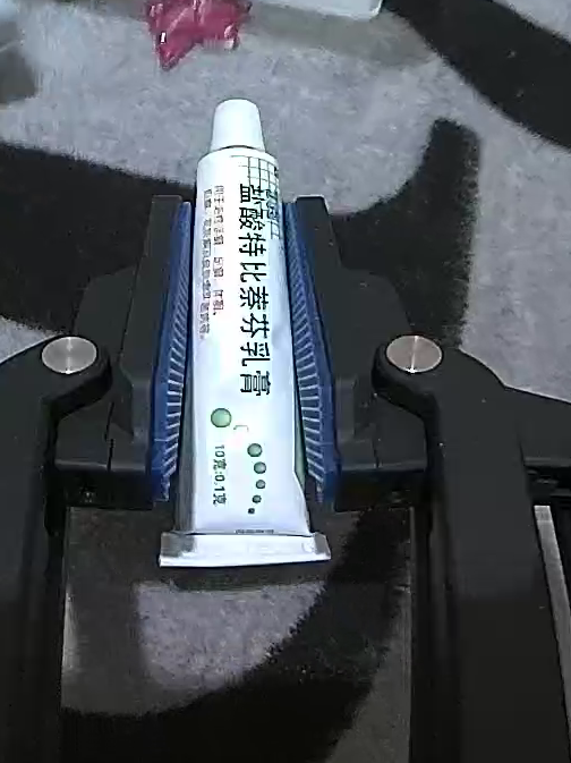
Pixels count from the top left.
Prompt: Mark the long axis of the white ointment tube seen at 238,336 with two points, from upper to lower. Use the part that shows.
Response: 227,101 and 249,568

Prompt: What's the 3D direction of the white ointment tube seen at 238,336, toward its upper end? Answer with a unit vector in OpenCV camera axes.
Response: (-0.08, -0.89, 0.45)

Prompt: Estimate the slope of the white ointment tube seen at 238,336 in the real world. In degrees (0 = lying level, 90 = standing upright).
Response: 11°.

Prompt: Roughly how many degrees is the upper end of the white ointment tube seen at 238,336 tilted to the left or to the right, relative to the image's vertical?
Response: 3° left.

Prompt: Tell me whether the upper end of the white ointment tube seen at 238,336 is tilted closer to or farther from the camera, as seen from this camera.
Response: Farther.

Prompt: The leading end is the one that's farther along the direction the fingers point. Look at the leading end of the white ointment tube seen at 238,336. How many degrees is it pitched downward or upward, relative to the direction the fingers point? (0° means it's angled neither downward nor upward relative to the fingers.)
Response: 21° up.

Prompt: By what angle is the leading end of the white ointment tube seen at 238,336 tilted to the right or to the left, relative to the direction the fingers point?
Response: 2° left.

